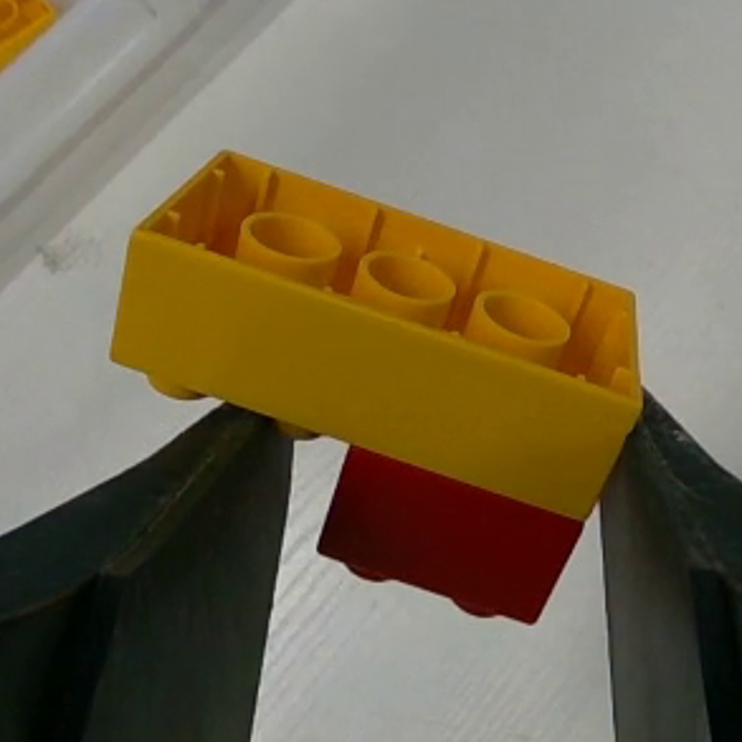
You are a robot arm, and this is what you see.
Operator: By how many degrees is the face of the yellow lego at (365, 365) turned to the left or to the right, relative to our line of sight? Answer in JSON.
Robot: {"direction": "left", "degrees": 14}
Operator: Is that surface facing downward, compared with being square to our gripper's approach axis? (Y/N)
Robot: N
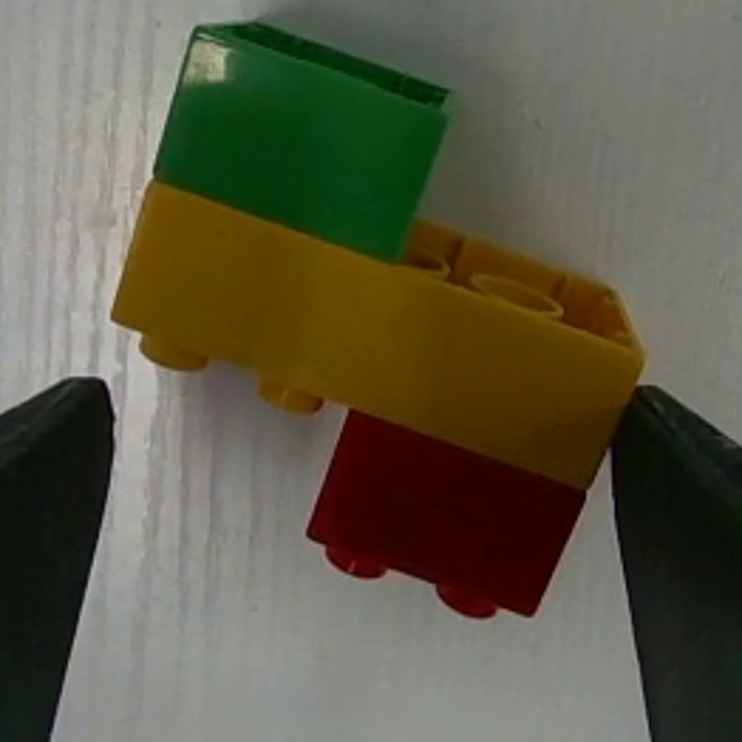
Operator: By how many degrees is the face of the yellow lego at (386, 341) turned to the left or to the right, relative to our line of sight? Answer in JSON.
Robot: {"direction": "left", "degrees": 1}
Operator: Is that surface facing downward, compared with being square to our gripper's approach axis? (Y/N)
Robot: N
